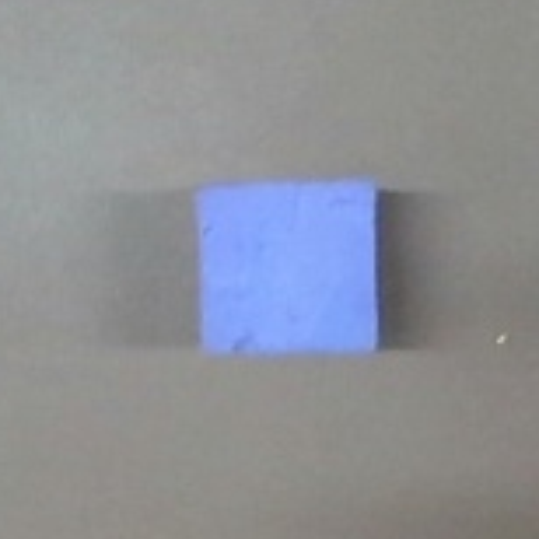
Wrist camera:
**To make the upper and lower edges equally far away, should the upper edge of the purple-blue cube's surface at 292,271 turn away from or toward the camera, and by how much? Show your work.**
Normal (right, down, forward): [-0.02, 0.03, -1.00]
Result: Turn it 2 degrees away from the camera.

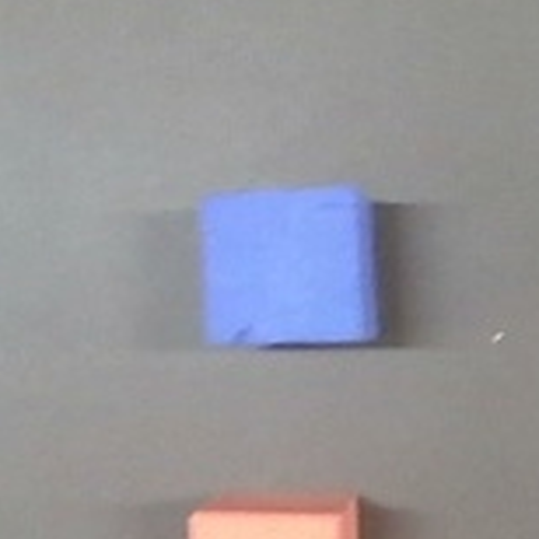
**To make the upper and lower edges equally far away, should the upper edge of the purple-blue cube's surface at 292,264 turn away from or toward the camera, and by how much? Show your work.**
Normal (right, down, forward): [-0.15, -0.03, -0.99]
Result: Turn it 2 degrees toward the camera.

